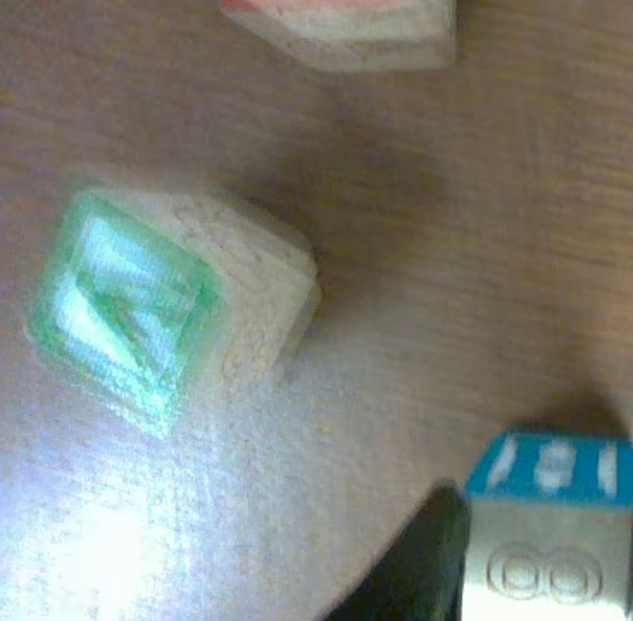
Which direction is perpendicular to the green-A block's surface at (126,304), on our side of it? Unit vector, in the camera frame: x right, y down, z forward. [-0.49, 0.17, -0.86]
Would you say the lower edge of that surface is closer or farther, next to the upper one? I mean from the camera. Farther
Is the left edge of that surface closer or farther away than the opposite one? Farther away
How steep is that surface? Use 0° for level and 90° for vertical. 2°
